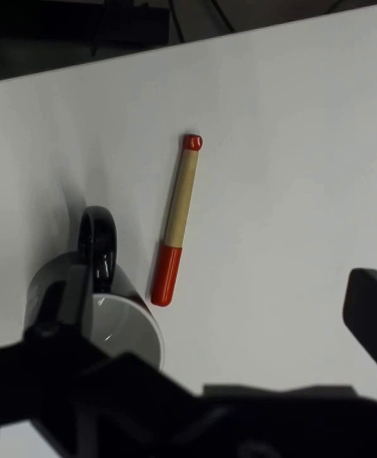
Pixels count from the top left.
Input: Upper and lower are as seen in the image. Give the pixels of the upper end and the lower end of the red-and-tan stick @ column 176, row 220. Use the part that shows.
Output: column 194, row 134 and column 159, row 305
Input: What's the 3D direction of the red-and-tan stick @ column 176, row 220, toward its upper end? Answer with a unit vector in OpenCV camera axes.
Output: (0.20, -0.98, -0.06)
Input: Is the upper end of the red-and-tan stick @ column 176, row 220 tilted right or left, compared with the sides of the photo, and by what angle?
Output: right by 12 degrees
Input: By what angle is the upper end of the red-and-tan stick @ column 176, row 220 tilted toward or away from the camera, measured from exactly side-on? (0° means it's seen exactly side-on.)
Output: toward the camera by 3 degrees
